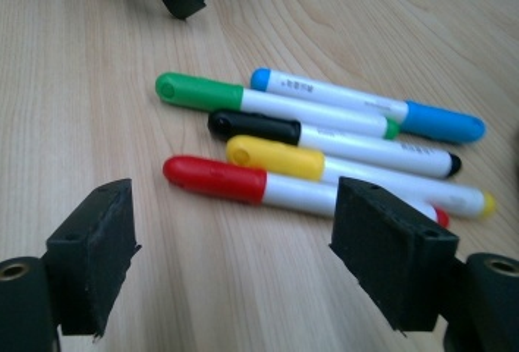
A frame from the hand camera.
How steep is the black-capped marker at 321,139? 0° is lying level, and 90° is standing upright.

1°

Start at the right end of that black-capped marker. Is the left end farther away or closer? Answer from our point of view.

closer

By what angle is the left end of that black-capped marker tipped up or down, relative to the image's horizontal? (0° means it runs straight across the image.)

12° up

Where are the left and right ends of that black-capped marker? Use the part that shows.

209,116 and 460,169

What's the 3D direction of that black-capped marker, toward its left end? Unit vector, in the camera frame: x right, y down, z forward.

(-0.96, -0.20, -0.19)

